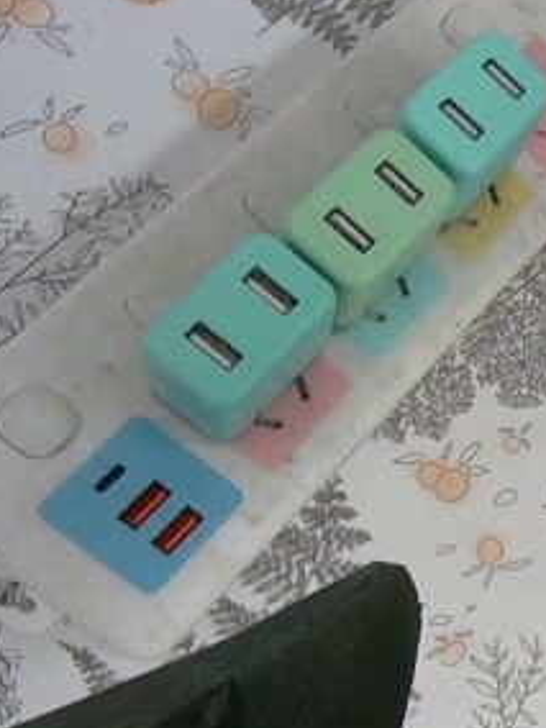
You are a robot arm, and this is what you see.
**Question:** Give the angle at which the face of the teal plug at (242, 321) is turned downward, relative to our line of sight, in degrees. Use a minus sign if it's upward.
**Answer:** -15

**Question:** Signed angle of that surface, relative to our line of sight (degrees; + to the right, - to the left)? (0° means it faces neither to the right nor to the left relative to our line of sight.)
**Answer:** 1

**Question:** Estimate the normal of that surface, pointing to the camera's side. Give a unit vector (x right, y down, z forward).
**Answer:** (0.04, -0.22, -0.97)

